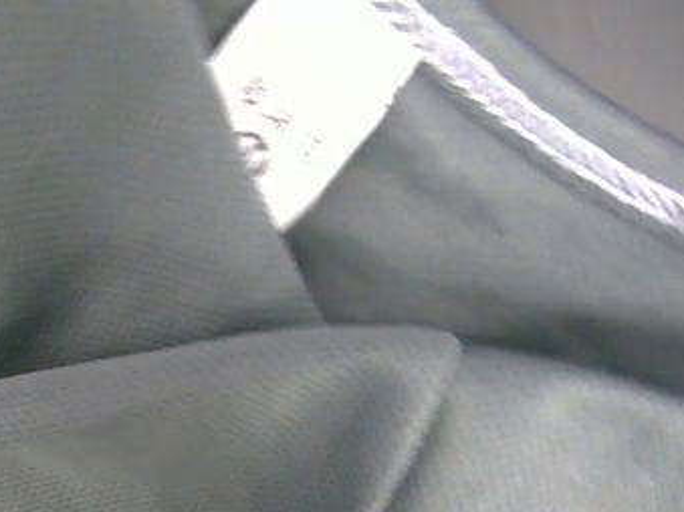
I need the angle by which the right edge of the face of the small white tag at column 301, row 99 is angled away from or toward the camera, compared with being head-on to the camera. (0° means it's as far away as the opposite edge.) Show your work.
Normal (right, down, forward): x=0.17, y=0.17, z=-0.97
Result: 7 degrees away
